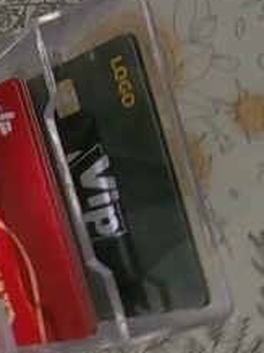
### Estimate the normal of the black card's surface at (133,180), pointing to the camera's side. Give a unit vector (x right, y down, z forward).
(-0.43, 0.13, -0.90)

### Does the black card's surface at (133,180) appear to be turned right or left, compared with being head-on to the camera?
left

